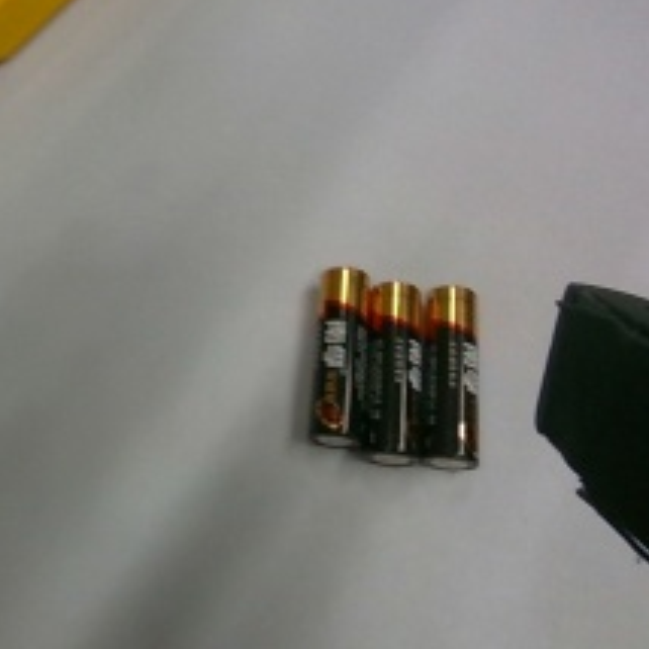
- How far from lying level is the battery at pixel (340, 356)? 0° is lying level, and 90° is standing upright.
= 1 degree
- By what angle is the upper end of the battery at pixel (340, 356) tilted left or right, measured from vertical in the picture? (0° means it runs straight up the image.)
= 2 degrees right
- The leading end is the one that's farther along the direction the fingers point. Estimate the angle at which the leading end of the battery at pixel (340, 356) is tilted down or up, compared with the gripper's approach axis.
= 48 degrees up
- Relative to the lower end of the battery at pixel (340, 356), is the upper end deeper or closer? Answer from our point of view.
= deeper
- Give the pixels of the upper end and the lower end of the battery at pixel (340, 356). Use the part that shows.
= (343, 268) and (336, 446)
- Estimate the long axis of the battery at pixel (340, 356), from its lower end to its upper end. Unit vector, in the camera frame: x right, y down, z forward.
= (0.05, -0.92, 0.38)
